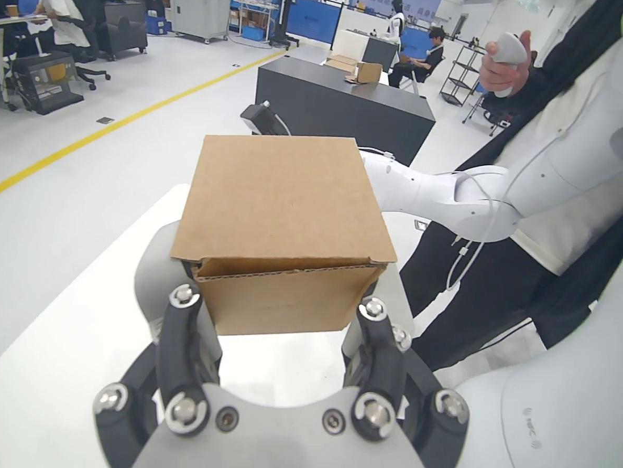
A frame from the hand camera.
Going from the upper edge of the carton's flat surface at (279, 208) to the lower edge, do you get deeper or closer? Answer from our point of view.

Closer

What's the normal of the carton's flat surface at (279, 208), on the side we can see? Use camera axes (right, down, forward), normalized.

[0.16, -0.59, -0.79]

